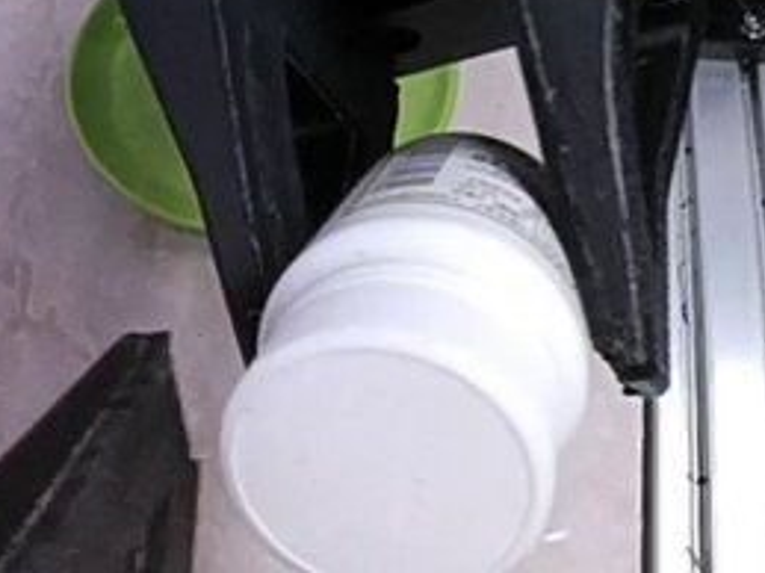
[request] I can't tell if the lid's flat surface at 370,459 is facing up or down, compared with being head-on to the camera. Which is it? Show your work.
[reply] Normal (right, down, forward): [-0.23, 0.33, -0.92]
Result: Down.
